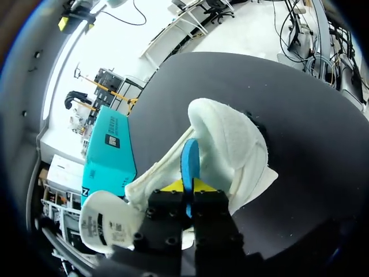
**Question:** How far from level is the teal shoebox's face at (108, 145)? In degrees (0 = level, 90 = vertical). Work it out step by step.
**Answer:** Normal (right, down, forward): [0.59, -0.77, -0.24]
Up: [-0.67, -0.32, -0.67]
Result: 89 deg

